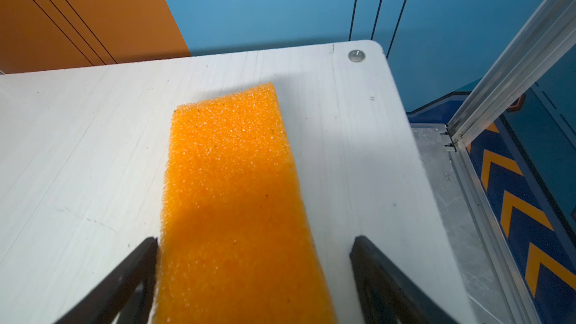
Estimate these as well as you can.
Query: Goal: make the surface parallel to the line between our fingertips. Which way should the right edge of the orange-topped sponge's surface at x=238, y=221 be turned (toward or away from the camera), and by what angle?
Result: turn it 5 deg away from the camera
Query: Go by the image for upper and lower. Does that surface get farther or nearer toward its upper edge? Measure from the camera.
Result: farther
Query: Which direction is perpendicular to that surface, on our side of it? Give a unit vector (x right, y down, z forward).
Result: [0.02, -0.51, -0.86]
